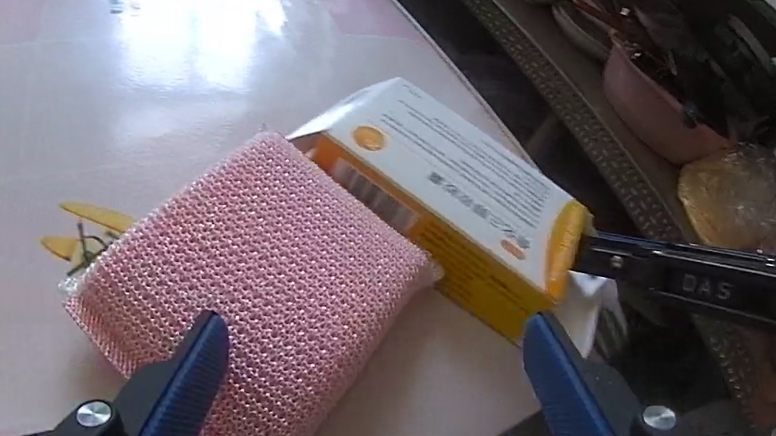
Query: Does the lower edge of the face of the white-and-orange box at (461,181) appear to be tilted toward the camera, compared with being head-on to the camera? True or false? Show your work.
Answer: Normal (right, down, forward): [0.34, -0.61, -0.72]
Result: True.
